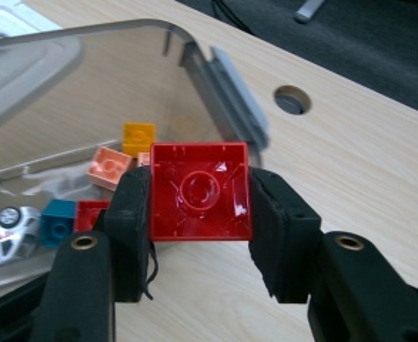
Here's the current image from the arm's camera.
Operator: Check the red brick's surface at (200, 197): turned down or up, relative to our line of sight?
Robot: Up.
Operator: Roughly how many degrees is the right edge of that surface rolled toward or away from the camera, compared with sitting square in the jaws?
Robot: Toward the camera by 2 deg.
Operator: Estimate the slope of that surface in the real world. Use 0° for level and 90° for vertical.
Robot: 14 deg.
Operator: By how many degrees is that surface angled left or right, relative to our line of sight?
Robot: Right by 3 deg.
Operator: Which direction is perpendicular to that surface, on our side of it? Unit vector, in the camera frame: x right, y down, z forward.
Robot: [0.08, -0.29, -0.95]
